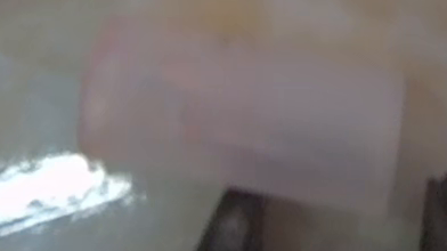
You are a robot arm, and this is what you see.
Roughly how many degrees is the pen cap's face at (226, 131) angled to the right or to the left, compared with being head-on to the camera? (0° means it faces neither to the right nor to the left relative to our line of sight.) 15 degrees left
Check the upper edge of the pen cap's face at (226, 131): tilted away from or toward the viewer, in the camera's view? Toward
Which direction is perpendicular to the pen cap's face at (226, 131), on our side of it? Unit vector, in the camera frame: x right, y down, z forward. [-0.25, 0.34, -0.90]
